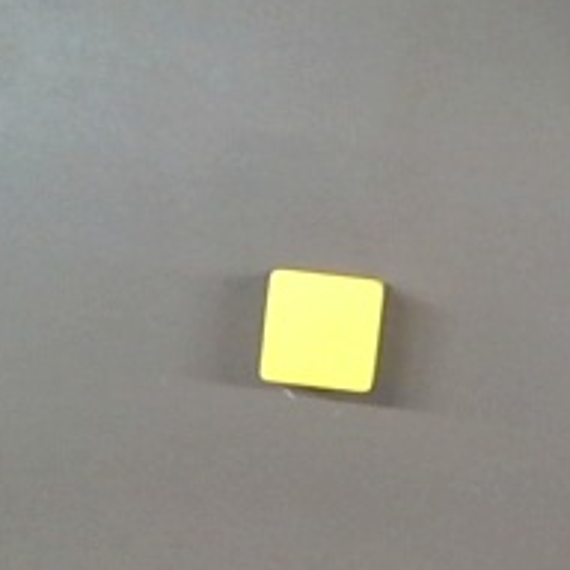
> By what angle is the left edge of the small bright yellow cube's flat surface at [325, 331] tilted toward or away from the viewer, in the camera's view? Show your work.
Normal (right, down, forward): [-0.11, -0.02, -0.99]
Result: 4 deg away
